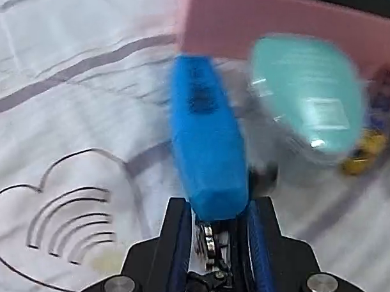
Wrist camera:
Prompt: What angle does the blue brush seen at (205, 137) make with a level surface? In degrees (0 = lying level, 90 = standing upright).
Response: 13°

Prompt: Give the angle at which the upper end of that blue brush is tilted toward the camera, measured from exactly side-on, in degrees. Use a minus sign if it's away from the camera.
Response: -51

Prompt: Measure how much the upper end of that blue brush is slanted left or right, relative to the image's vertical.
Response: 13° left

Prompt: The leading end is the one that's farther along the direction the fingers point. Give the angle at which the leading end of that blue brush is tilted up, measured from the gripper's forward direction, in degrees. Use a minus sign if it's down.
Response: 22

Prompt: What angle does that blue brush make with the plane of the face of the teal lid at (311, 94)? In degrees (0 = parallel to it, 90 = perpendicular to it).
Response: 17°

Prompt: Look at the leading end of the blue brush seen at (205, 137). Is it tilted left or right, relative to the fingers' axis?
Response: Left

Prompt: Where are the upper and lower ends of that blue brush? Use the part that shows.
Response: (186, 53) and (225, 220)

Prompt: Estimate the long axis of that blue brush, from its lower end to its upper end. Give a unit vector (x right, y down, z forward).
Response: (-0.13, -0.67, 0.73)

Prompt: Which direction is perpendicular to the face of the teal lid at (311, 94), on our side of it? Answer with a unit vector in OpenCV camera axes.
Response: (0.16, -0.52, -0.84)

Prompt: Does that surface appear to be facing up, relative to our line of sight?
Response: Yep

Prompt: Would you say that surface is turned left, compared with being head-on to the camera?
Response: Nope

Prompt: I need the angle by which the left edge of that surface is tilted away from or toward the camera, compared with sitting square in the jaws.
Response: 11° toward

